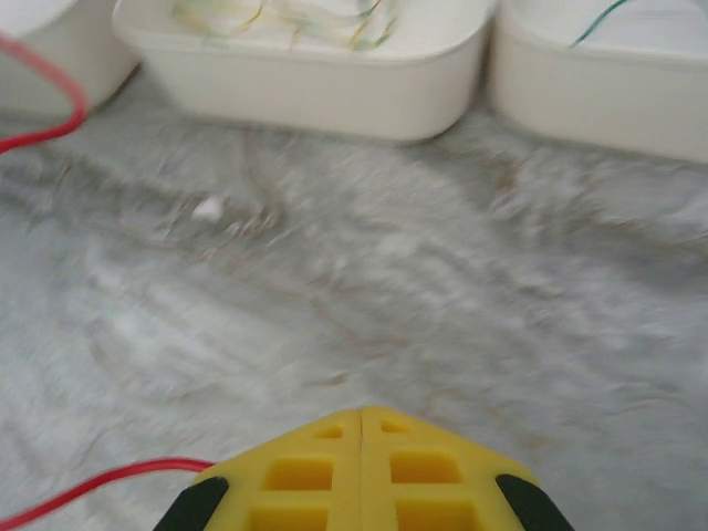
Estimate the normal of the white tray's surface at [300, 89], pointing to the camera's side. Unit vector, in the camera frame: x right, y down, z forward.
(-0.27, 0.89, -0.36)
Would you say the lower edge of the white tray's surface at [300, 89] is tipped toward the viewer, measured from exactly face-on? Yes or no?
no
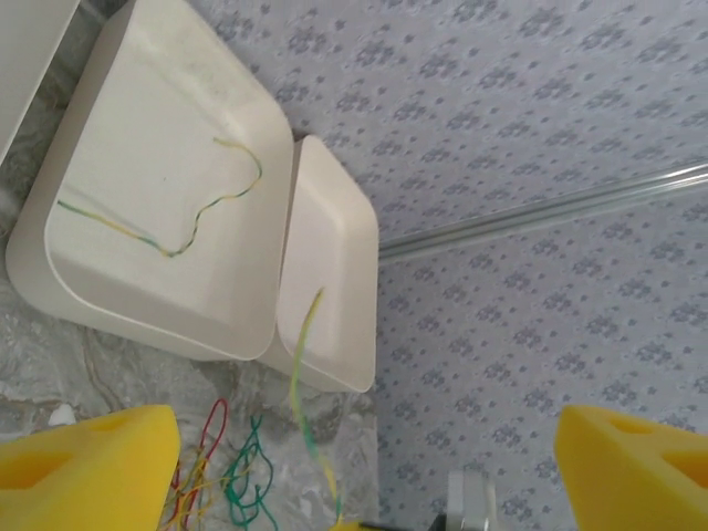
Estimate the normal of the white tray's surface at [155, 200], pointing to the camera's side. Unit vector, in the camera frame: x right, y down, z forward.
(0.87, -0.21, -0.45)
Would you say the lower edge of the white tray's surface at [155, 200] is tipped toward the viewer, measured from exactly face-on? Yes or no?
yes
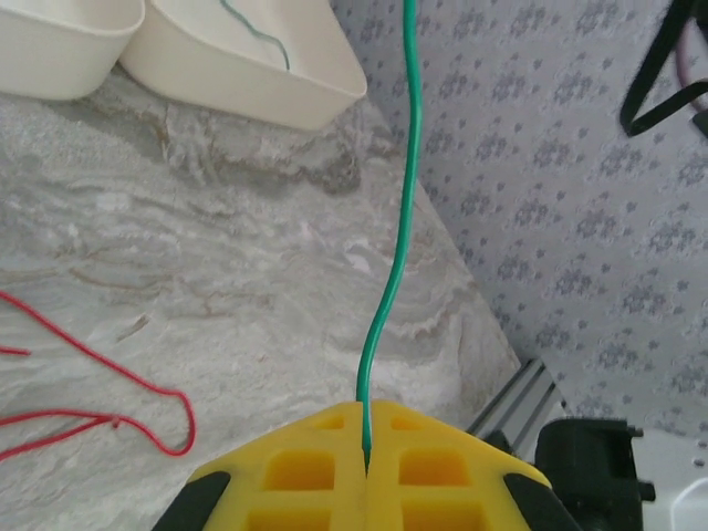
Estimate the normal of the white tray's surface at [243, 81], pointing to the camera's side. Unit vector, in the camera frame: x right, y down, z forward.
(0.29, 0.94, -0.19)
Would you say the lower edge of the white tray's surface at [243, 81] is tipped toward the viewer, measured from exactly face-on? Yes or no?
no
